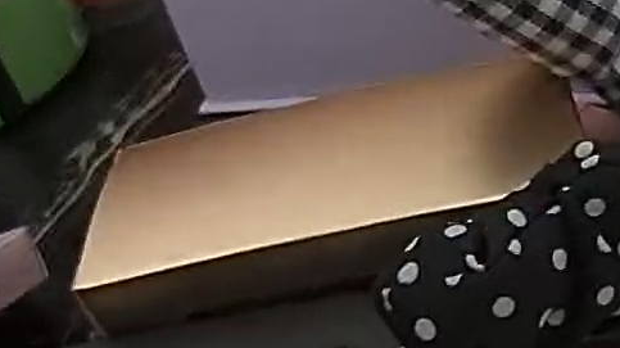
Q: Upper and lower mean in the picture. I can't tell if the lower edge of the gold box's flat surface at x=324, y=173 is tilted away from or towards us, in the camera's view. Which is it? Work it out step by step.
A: Normal (right, down, forward): x=-0.31, y=-0.73, z=-0.61
Result: Towards.
